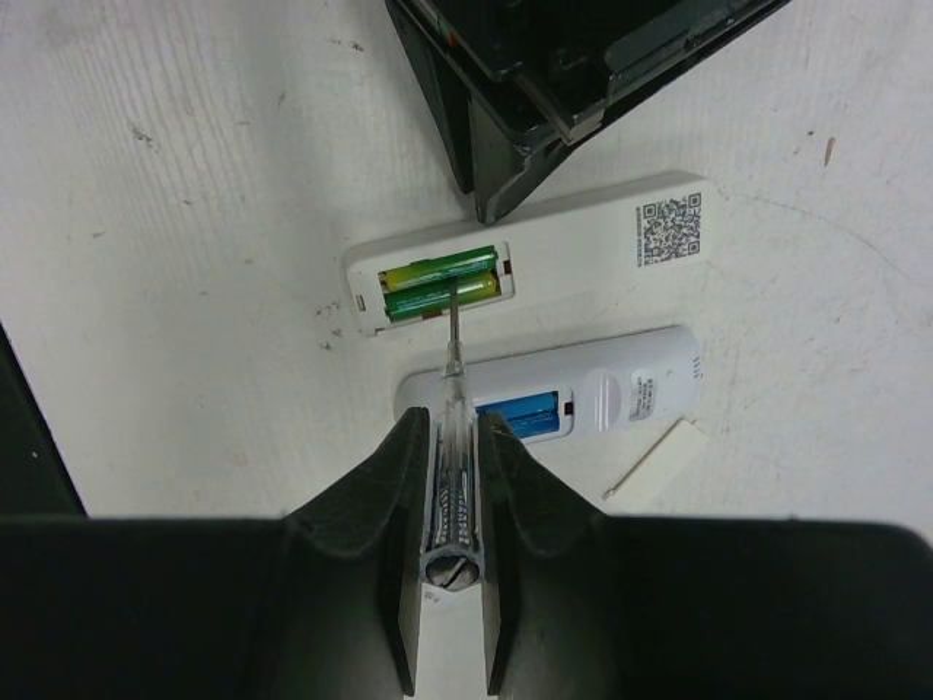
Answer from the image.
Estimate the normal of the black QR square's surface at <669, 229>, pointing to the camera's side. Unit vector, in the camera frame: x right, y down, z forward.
x=0.23, y=0.42, z=-0.88
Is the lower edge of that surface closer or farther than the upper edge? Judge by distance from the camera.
Farther.
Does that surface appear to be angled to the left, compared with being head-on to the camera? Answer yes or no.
No.
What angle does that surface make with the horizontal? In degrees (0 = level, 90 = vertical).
0°.
